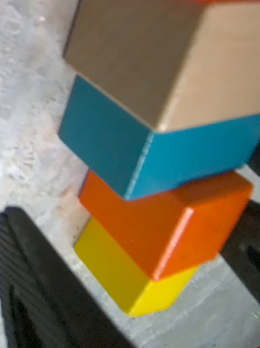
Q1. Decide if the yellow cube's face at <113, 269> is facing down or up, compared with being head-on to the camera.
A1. down

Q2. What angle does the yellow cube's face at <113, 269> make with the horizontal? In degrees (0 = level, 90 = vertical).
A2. 86 degrees

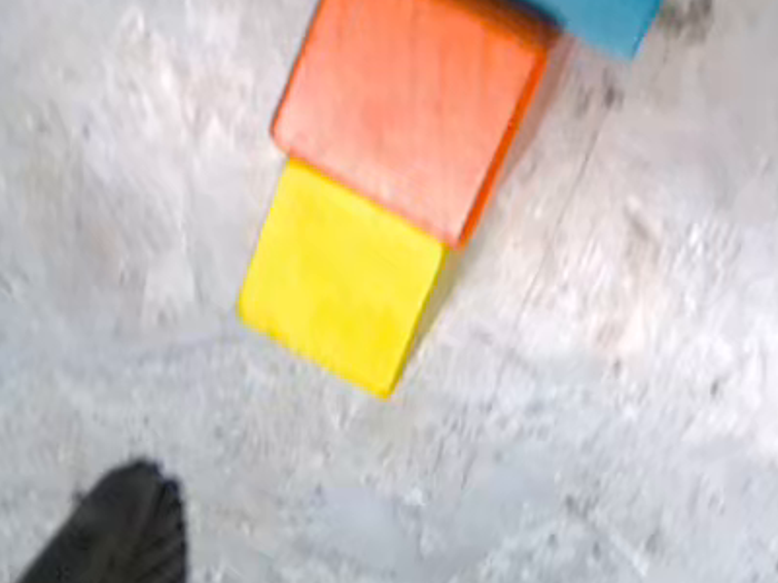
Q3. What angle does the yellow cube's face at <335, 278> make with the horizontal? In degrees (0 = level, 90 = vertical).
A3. 7 degrees

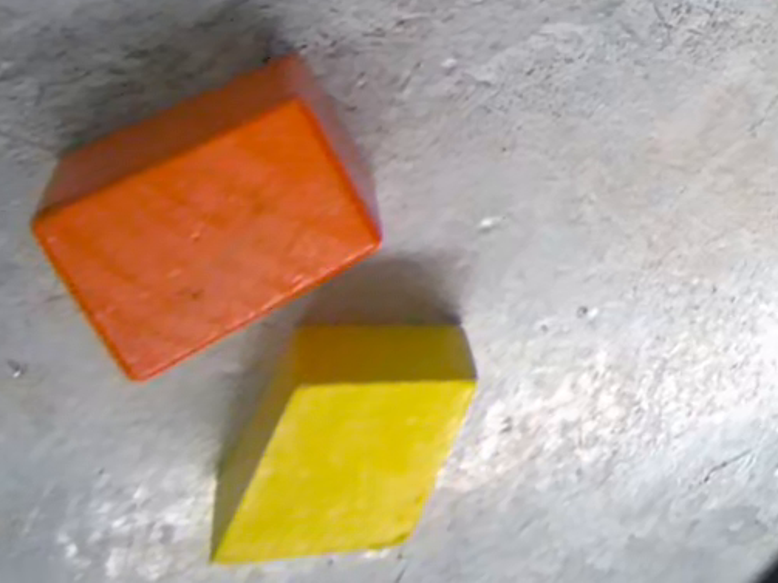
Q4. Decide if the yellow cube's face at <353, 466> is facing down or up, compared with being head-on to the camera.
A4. down

